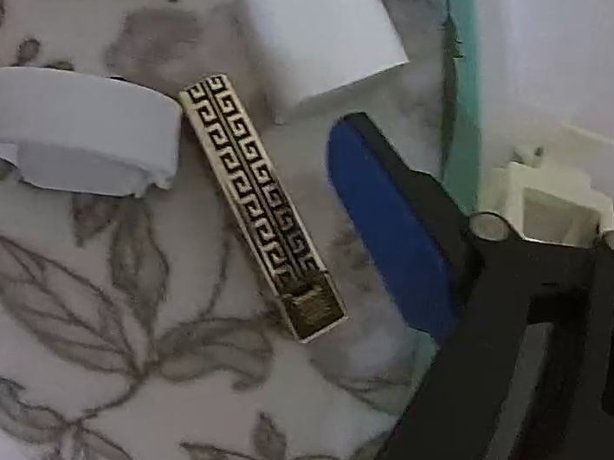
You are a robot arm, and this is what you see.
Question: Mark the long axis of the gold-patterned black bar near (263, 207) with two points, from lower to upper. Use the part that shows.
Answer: (325, 331) and (199, 82)

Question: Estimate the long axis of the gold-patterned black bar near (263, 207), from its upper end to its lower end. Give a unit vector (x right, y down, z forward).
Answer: [0.46, 0.88, 0.10]

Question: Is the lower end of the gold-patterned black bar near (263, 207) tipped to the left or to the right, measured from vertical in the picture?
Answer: right

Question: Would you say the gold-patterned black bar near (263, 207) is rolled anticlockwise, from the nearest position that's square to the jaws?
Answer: yes

